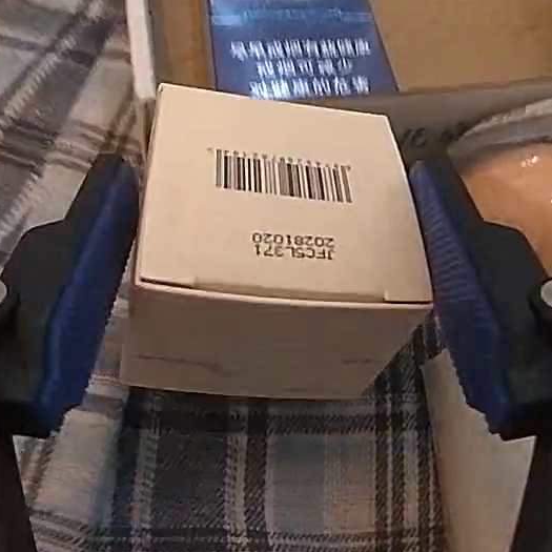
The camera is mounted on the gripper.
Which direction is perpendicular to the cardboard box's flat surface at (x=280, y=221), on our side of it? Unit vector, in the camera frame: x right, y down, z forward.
[0.21, -0.44, -0.87]
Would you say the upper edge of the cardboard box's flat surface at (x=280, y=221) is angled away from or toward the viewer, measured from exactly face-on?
Away
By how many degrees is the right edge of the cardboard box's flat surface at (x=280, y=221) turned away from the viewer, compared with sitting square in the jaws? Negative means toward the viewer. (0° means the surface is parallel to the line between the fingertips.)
11
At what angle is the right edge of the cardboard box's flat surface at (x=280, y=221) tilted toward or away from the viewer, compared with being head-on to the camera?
14° away
